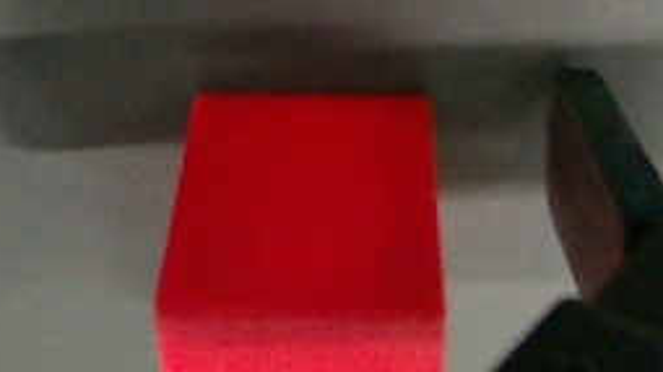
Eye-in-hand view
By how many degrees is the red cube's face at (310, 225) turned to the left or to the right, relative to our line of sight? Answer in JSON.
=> {"direction": "left", "degrees": 2}
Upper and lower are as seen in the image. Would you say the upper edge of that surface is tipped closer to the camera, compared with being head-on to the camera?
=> No
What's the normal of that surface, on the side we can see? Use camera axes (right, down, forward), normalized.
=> (-0.02, -0.61, -0.79)
